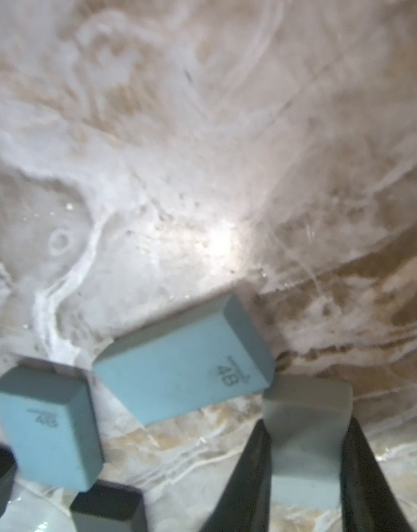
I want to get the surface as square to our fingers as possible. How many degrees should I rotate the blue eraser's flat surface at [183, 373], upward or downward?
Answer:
Turn it 1° down
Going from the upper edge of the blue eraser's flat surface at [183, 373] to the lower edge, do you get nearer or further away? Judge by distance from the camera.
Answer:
Further away
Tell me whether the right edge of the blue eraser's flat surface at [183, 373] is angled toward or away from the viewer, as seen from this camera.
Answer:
Toward
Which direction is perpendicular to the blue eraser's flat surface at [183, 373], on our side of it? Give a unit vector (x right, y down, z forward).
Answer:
[-0.37, 0.43, -0.82]
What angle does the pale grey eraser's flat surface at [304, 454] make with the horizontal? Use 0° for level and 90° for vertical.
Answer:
4°
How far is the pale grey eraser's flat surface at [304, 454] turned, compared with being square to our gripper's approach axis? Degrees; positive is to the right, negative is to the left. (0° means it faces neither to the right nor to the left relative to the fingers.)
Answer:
-6
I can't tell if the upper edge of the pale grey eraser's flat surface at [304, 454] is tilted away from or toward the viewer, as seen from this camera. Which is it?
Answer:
Toward
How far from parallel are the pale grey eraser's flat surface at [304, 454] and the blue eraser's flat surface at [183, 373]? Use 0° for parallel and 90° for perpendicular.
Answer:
3°
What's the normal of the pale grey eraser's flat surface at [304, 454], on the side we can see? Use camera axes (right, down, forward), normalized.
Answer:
[-0.39, 0.39, -0.83]
